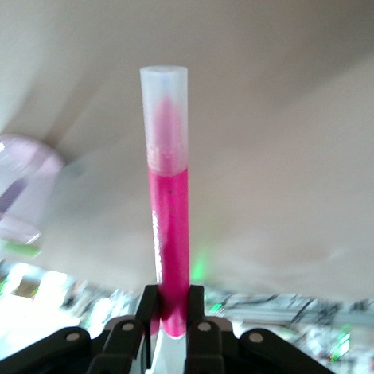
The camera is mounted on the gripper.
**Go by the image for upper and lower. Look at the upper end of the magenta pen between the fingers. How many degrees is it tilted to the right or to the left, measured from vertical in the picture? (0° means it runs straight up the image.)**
Left by 3°.

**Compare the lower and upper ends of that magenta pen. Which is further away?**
Lower.

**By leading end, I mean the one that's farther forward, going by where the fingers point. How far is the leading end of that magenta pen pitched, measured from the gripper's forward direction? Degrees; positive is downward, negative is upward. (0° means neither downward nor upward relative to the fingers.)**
69

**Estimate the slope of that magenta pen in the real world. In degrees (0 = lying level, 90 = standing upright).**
35°.

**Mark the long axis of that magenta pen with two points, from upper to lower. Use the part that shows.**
(163, 66) and (175, 337)

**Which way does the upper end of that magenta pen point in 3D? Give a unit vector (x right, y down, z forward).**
[-0.01, -0.90, -0.44]

